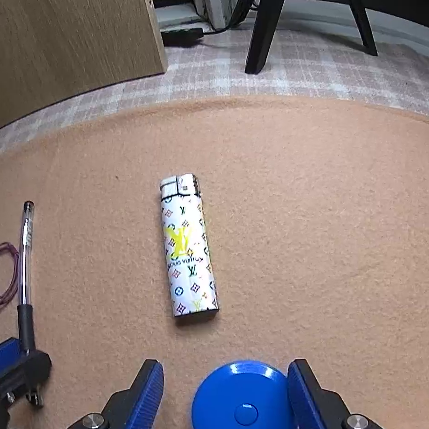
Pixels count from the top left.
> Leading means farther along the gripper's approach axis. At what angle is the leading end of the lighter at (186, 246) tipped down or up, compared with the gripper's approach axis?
61° up
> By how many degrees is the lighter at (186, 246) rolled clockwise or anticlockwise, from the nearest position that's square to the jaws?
12° anticlockwise
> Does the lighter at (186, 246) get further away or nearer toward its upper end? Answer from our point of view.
further away
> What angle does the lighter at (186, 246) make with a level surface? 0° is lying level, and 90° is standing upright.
0°
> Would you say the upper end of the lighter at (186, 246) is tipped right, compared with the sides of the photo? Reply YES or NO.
NO
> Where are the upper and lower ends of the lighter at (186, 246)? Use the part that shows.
(176, 174) and (197, 318)
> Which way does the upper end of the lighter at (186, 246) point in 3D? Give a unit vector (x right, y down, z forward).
(-0.16, -0.85, 0.50)
